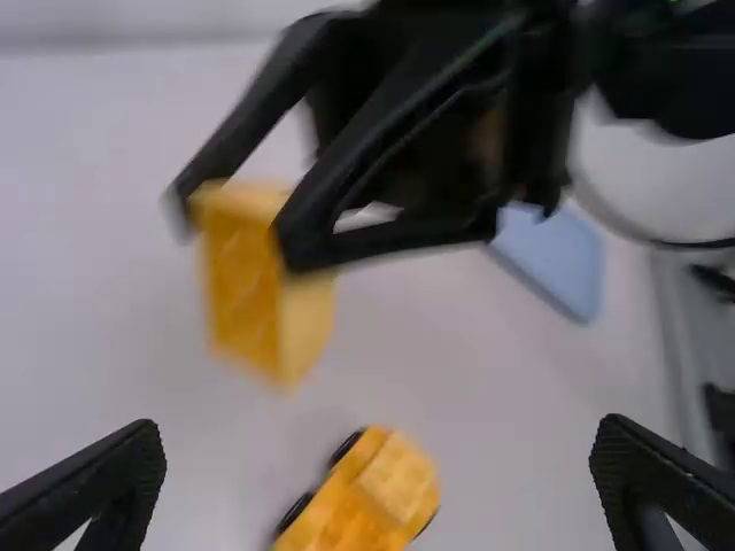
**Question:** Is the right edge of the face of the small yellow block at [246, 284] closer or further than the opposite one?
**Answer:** Closer.

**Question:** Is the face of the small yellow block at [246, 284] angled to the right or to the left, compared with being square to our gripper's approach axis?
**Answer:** To the left.

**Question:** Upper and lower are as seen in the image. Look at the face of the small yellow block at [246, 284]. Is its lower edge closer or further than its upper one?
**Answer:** Further.

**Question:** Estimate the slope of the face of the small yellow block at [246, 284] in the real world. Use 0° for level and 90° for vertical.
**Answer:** 86 deg.

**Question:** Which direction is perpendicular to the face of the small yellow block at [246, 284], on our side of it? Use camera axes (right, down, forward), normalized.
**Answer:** [-0.48, 0.35, -0.81]

